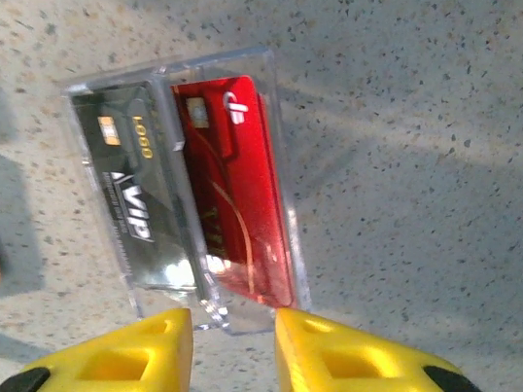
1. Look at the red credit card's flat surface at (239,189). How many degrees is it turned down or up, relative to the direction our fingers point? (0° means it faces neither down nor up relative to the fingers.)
down by 3 deg
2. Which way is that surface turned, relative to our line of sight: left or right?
left
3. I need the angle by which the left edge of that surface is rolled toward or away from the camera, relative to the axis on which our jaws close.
away by 37 deg
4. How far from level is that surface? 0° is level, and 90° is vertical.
45 deg
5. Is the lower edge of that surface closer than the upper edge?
no
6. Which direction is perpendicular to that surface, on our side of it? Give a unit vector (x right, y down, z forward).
(-0.54, 0.41, -0.73)
